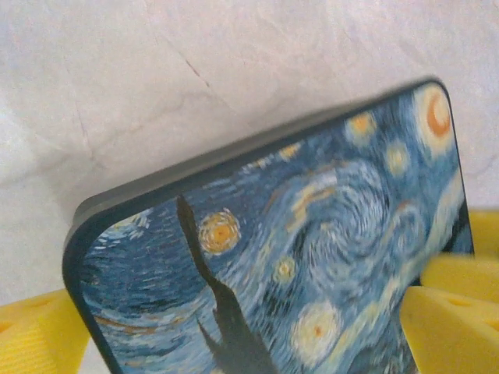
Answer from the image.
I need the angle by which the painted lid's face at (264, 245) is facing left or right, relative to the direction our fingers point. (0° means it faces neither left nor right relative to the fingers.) 31 deg right
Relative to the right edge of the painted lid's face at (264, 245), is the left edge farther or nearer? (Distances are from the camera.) Nearer
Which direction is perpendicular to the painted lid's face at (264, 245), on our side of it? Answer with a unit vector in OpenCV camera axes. x=0.50, y=0.05, z=-0.86
